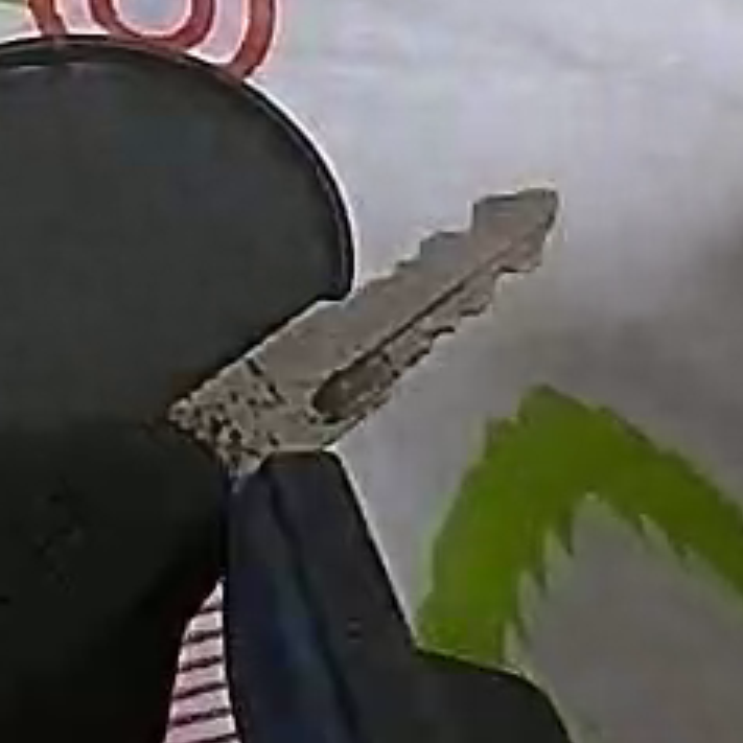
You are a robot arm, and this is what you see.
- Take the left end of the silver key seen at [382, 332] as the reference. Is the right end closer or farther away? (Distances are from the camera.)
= Farther away.
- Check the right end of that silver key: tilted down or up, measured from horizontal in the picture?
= Up.
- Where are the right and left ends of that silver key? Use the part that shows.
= [554, 194] and [207, 467]
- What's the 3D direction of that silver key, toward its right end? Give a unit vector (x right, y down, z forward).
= [0.55, -0.44, 0.71]
